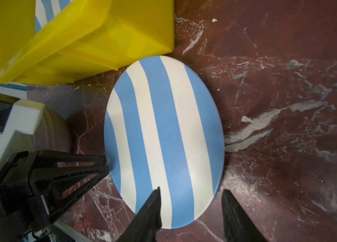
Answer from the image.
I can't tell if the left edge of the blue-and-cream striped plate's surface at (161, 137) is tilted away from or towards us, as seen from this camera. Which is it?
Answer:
Away from us.
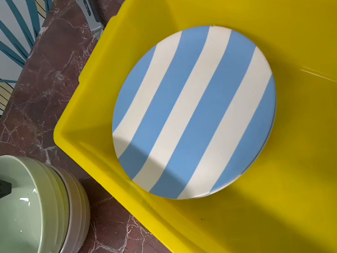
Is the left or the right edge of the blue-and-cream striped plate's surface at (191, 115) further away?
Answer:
The left edge.
